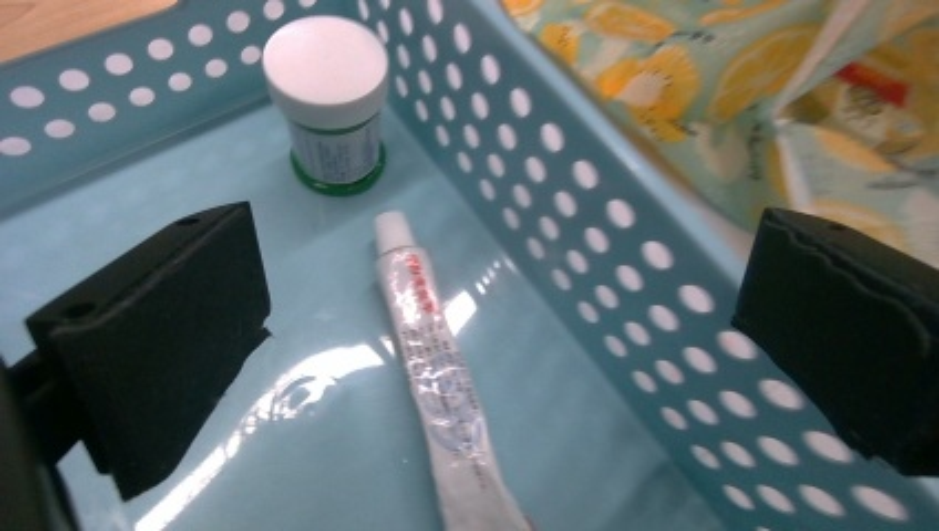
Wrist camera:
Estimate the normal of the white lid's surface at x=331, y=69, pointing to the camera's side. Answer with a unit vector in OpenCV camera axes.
[0.14, -0.39, -0.91]

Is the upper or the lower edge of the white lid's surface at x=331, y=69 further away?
Upper.

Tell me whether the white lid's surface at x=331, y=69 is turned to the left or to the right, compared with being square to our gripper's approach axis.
Right.

